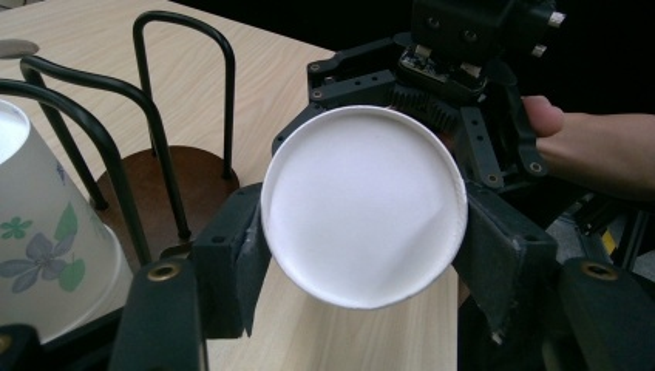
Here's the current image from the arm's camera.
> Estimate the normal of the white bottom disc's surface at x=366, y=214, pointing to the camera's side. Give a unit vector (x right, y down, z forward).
[-0.06, -0.10, -0.99]
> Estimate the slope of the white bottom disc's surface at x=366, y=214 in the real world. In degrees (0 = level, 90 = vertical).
42°
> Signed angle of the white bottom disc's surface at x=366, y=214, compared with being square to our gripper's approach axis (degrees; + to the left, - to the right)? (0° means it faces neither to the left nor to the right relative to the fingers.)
4
